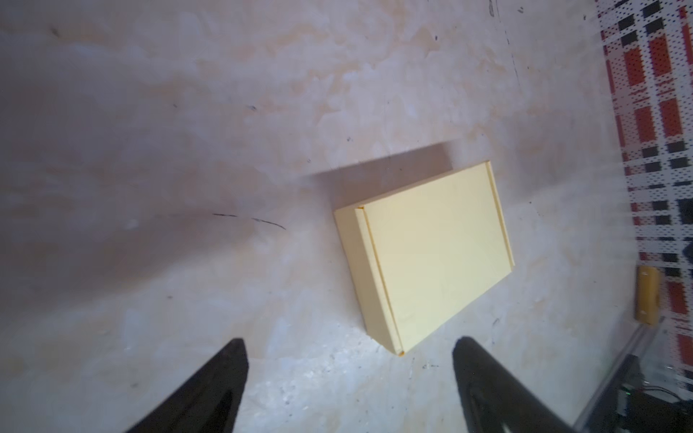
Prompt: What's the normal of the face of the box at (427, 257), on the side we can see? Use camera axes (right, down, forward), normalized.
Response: [0.43, -0.05, -0.90]

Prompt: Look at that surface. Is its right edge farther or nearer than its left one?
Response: farther

